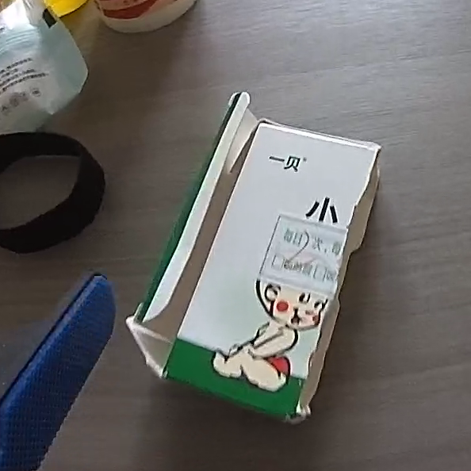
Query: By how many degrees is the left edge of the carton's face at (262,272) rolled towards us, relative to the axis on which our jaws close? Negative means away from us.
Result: -4
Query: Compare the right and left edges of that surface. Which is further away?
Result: The left edge.
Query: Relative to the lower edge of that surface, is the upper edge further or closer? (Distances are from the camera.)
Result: Further.
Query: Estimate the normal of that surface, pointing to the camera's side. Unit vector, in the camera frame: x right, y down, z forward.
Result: x=-0.19, y=-0.36, z=-0.91
